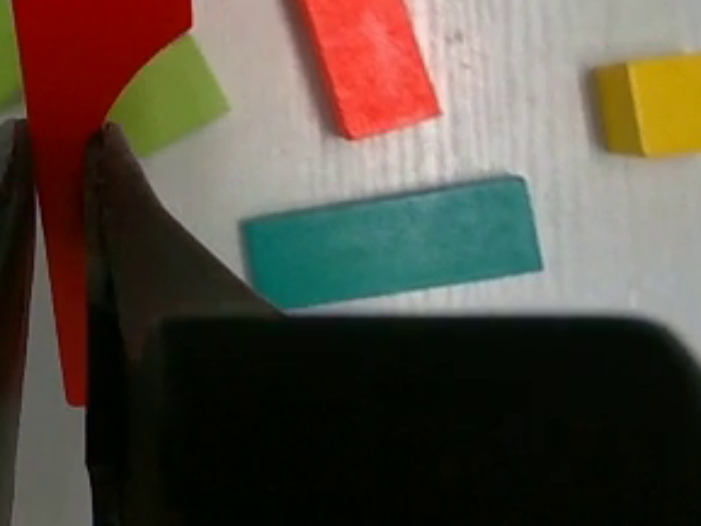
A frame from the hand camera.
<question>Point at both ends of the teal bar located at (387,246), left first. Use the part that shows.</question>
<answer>(247,269) and (536,222)</answer>
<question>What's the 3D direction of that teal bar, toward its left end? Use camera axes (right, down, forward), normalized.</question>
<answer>x=-0.98, y=0.18, z=-0.06</answer>
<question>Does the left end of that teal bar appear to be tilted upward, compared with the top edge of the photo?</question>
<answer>No.</answer>
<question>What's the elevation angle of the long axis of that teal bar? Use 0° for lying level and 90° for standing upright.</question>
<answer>1°.</answer>
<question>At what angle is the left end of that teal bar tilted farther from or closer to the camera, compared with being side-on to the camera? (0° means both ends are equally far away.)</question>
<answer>6° closer.</answer>
